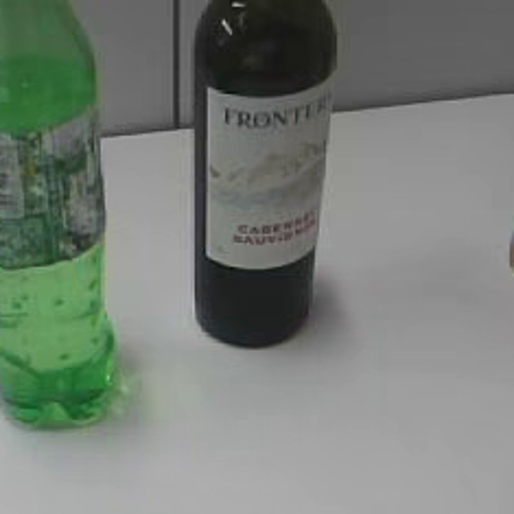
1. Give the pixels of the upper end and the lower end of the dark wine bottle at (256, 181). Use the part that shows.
(267, 1) and (247, 344)
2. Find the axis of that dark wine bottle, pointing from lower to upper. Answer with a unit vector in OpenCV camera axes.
[0.04, -0.77, -0.63]
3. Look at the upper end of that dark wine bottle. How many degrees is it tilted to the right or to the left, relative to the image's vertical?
to the right by 3 degrees
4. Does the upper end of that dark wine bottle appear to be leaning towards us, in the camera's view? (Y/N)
Y
